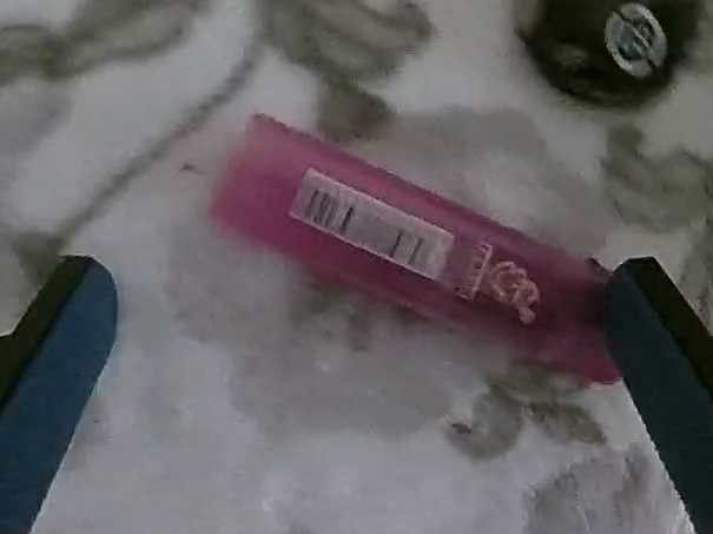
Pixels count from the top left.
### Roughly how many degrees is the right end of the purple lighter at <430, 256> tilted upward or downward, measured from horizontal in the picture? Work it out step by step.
Ends: right <633, 342>; left <229, 162>
Result: down by 24 deg

